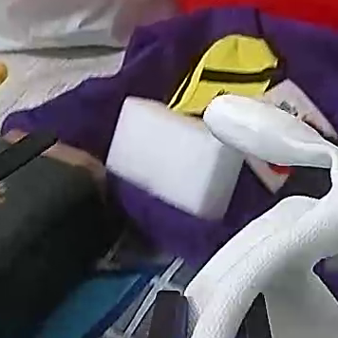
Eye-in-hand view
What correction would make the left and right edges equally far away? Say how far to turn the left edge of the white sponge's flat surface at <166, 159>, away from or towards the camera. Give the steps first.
Normal (right, down, forward): [-0.58, -0.11, -0.81]
Result: Turn it towards the camera by 36°
